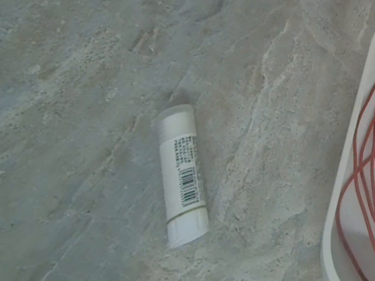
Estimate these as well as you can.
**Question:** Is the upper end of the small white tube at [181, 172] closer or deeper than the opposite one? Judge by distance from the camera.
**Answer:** deeper

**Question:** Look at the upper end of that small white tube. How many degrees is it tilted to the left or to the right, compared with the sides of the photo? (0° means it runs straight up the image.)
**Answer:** 9° left

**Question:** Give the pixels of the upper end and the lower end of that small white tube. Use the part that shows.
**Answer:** [171, 107] and [191, 241]

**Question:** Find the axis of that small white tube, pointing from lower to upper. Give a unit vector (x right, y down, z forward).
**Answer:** x=-0.24, y=-0.93, z=0.29

